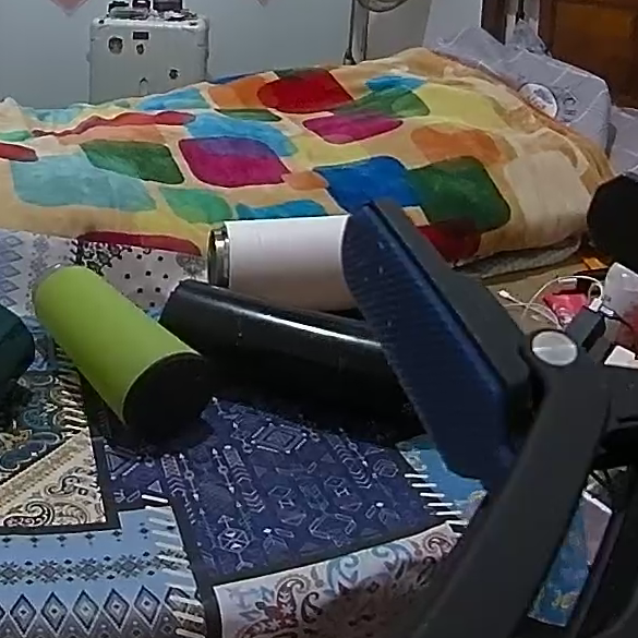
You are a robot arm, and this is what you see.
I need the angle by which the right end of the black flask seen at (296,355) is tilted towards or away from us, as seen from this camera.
Towards us by 14°.
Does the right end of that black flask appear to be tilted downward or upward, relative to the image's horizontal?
Downward.
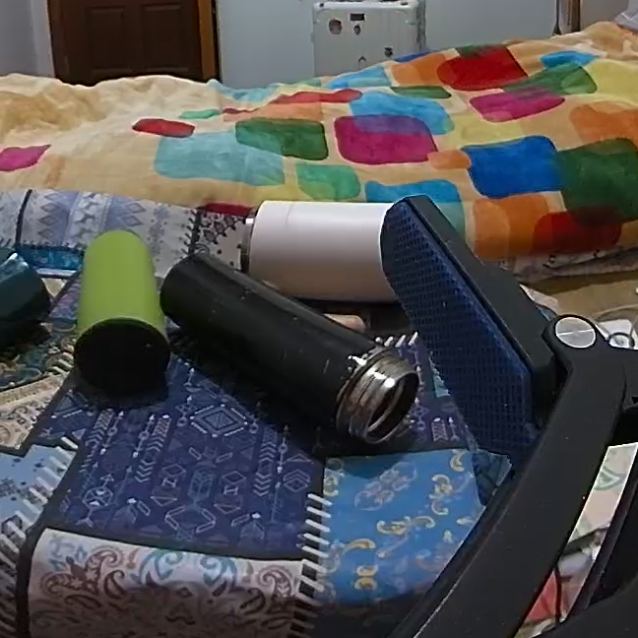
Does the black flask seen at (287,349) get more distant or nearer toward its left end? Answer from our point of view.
More distant.
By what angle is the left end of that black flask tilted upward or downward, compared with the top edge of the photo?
Upward by 35°.
